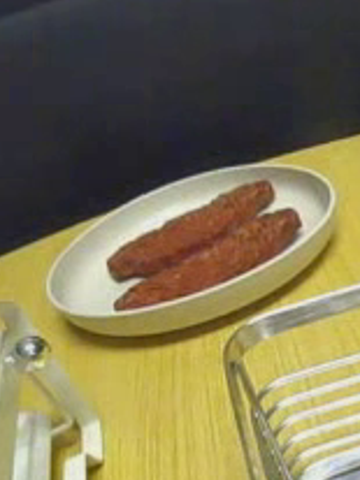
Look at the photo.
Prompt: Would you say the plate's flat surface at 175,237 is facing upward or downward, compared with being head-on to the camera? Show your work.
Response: Normal (right, down, forward): (-0.41, -0.81, -0.43)
Result: Up.

